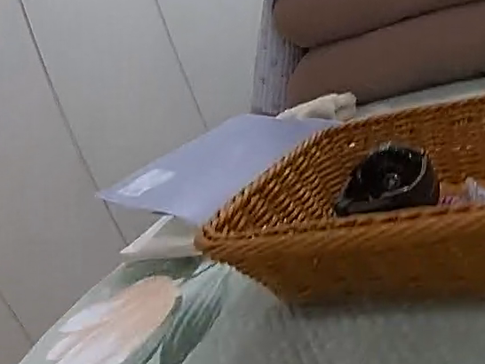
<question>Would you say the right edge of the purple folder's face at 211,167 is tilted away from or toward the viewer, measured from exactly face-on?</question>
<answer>toward the viewer</answer>
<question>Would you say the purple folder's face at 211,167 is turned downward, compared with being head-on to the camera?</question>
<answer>nope</answer>
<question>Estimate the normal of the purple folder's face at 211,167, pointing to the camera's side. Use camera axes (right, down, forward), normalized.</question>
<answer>[-0.16, -0.90, -0.40]</answer>
